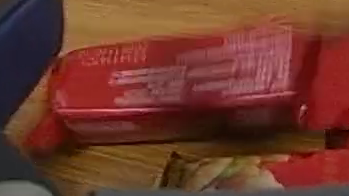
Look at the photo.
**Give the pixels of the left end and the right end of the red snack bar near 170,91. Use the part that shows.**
19,107 and 320,67

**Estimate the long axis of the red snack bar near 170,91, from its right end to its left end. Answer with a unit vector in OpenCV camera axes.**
[-0.94, 0.14, 0.31]

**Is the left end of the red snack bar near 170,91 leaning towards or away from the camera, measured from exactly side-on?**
Away from the camera

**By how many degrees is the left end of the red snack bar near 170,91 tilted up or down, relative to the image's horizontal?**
8 degrees down

